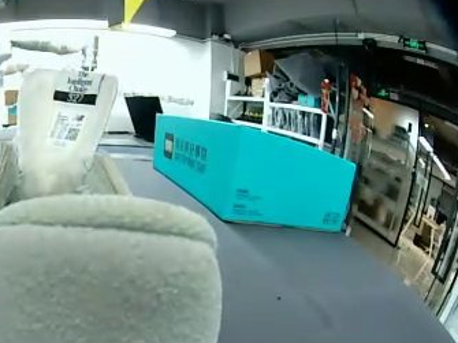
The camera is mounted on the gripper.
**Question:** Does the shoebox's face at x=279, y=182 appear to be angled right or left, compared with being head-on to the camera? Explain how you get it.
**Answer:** Normal (right, down, forward): x=0.50, y=0.24, z=-0.83
Result: Right

